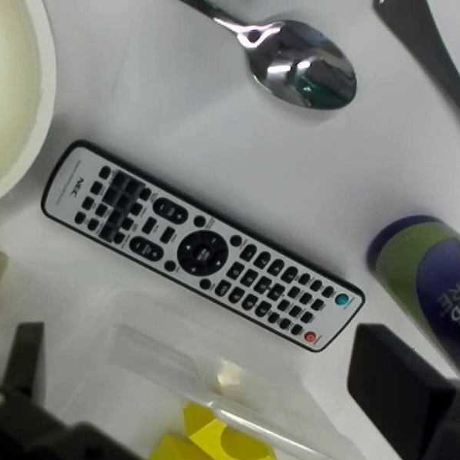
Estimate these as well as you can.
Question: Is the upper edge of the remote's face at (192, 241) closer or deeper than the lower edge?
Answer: Closer.

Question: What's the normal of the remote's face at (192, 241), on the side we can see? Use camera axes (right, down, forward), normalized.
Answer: (0.17, 0.40, -0.90)

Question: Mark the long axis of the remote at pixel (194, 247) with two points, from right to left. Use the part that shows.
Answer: (345, 332) and (54, 169)

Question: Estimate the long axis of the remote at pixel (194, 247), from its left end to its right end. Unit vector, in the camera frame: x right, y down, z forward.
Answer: (0.80, 0.48, 0.37)

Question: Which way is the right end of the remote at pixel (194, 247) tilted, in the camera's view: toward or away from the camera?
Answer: Away from the camera.

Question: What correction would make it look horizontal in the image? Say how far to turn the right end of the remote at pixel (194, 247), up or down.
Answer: Turn it up by 29 deg.

